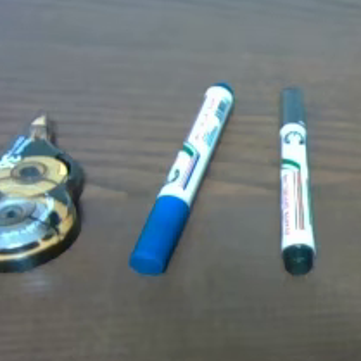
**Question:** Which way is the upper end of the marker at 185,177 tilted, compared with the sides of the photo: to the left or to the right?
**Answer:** right

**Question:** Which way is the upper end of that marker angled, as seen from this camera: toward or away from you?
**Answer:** away

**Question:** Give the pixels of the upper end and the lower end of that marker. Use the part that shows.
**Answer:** 227,84 and 143,273

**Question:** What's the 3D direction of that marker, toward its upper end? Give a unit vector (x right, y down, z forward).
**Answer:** [0.29, -0.69, 0.67]

